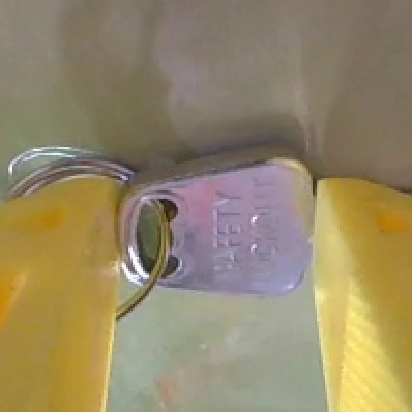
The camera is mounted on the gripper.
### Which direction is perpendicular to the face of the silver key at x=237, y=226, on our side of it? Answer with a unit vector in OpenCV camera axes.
(0.02, 0.68, -0.74)

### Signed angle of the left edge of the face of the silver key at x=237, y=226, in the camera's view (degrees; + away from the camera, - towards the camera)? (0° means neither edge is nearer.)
-4

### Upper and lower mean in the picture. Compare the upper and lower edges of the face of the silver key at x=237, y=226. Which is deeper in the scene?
the lower edge

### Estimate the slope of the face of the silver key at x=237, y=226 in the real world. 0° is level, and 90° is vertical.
3°

